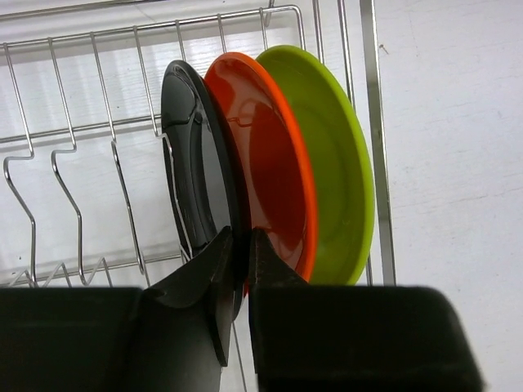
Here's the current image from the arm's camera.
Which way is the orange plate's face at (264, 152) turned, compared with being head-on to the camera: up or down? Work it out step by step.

Normal (right, down, forward): x=-0.72, y=0.22, z=-0.65
Result: down

